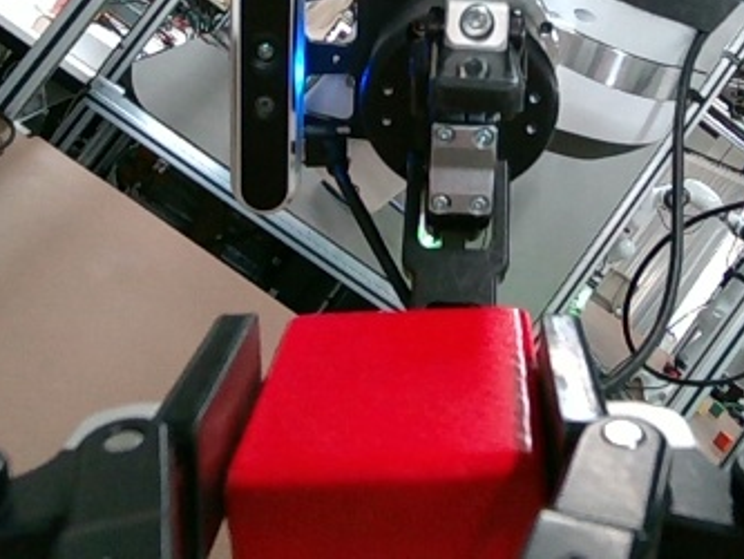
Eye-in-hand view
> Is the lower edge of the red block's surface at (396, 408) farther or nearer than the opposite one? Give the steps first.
Normal (right, down, forward): x=-0.08, y=-0.87, z=-0.49
Result: nearer
